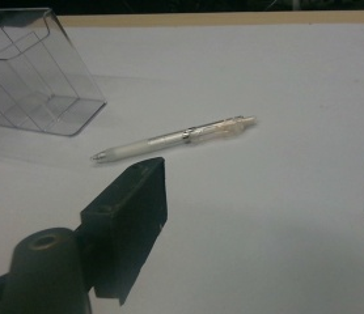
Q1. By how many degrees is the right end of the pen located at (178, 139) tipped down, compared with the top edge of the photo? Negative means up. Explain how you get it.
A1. Ends: right (256, 120); left (92, 159)
Result: -13

